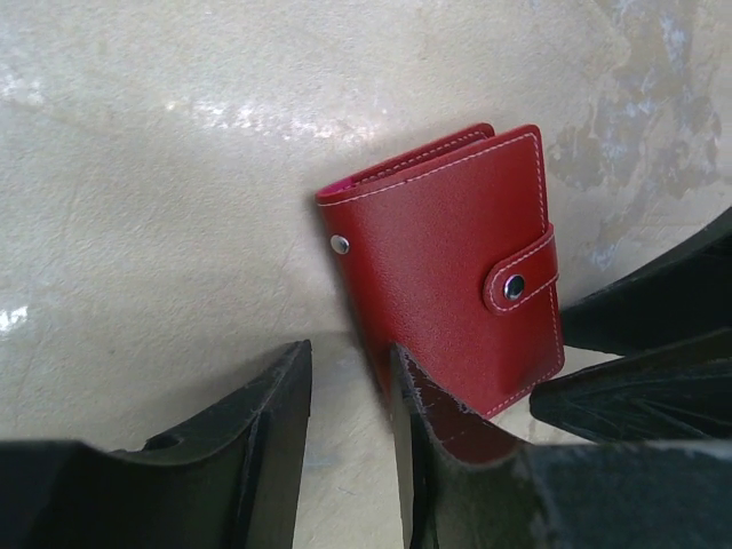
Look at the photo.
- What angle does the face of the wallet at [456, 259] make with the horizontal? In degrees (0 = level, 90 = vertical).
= 3°
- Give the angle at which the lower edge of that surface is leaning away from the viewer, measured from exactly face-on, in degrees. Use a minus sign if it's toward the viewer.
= 15
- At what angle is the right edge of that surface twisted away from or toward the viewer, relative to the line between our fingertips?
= Away by 24°
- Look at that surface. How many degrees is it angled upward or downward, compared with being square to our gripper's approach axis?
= Up by 32°
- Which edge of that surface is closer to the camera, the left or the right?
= Left
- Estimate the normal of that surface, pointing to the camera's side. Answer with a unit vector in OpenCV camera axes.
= (0.40, 0.25, -0.88)
